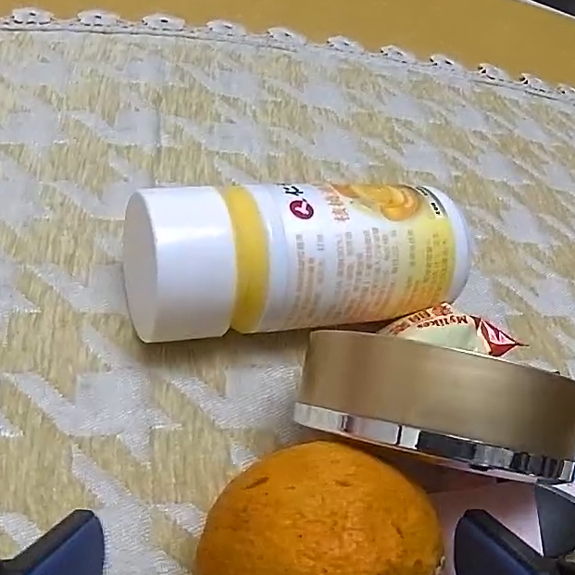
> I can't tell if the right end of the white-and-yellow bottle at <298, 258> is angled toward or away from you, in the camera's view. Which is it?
Away.
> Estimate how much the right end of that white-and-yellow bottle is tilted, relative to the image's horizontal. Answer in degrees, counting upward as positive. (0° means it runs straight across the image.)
5
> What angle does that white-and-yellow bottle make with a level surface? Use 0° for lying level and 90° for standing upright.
2°.
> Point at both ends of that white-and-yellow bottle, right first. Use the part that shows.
<472, 244> and <124, 277>
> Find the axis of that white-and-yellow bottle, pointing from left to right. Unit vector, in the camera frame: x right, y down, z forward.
(0.91, -0.10, 0.41)
